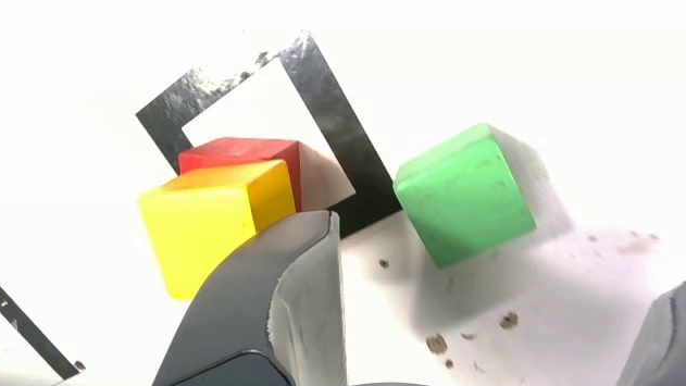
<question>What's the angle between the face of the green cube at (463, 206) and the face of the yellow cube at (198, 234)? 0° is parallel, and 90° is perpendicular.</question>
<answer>2°</answer>
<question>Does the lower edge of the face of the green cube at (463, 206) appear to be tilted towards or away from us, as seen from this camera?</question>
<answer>Away</answer>
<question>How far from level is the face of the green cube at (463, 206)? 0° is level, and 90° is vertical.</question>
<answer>1°</answer>
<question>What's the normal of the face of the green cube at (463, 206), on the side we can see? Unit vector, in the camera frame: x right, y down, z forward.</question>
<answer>[-0.21, 0.29, -0.93]</answer>
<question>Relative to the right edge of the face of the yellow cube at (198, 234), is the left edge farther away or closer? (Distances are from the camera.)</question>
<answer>Farther away</answer>
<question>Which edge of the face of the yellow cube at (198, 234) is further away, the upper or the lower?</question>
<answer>Lower</answer>
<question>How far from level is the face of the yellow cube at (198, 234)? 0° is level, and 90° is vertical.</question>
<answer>1°</answer>
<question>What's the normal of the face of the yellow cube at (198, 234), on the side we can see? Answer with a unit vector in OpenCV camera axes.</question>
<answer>[-0.18, 0.29, -0.94]</answer>
